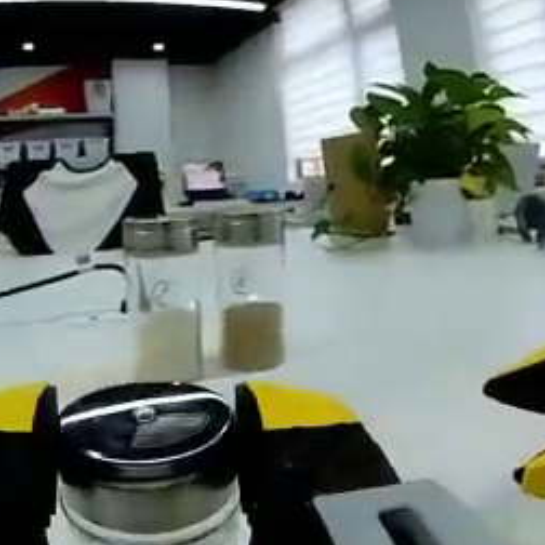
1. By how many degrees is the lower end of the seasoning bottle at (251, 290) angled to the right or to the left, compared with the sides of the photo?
to the right by 2 degrees
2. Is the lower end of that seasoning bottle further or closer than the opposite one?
further
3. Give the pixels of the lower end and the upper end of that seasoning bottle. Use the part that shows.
(253, 371) and (246, 210)
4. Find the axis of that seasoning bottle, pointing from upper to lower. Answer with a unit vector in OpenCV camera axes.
x=0.05, y=0.98, z=0.18
